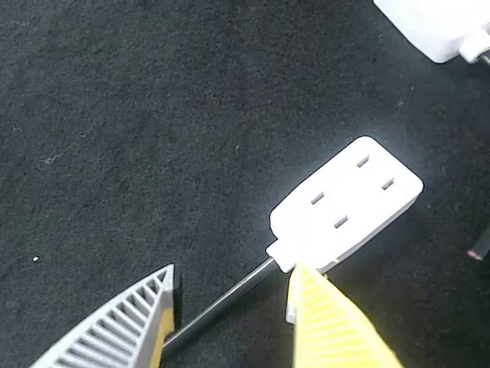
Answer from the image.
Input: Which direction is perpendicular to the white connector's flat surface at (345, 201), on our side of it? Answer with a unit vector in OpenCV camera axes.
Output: (-0.10, -0.33, -0.94)
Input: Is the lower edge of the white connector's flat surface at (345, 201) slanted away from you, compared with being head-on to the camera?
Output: No
